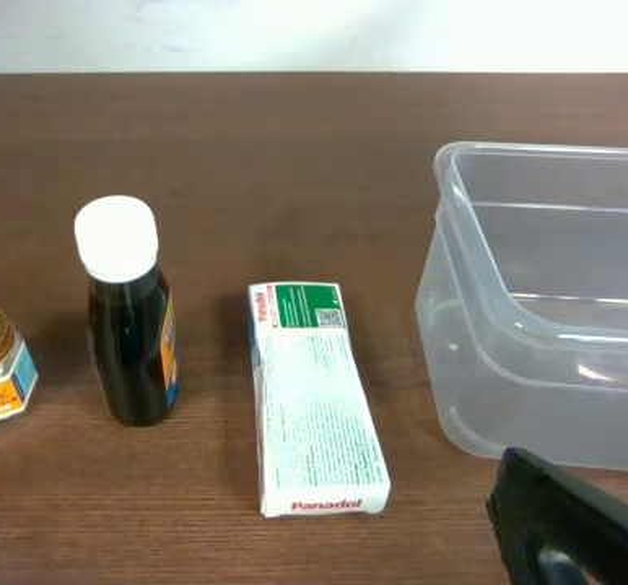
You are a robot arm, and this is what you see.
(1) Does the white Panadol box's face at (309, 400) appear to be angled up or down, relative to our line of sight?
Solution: up
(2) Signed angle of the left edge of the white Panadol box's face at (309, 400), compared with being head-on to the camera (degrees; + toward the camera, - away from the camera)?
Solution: 7
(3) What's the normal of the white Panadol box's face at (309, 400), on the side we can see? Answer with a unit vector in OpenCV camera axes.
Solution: (0.10, -0.69, -0.72)
